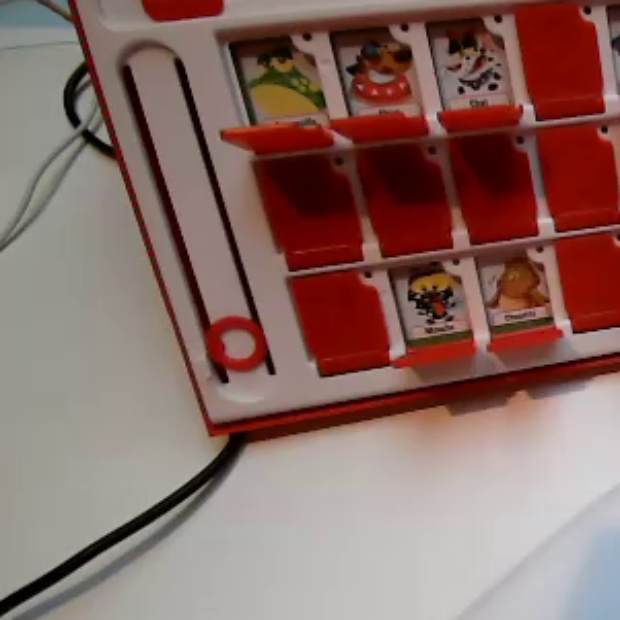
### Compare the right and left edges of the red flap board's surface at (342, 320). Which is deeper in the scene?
left

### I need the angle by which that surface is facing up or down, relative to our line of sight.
10° down

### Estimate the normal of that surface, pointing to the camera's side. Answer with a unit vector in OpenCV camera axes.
(-0.22, 0.17, -0.96)

